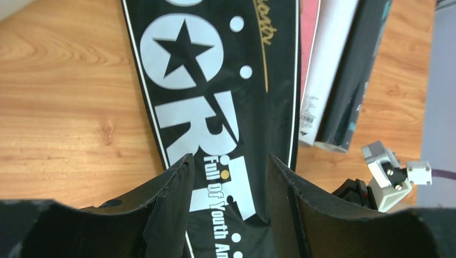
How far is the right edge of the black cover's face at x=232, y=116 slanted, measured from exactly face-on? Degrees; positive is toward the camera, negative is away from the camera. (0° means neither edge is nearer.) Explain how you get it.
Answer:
Normal (right, down, forward): x=0.09, y=0.14, z=-0.99
Result: -6
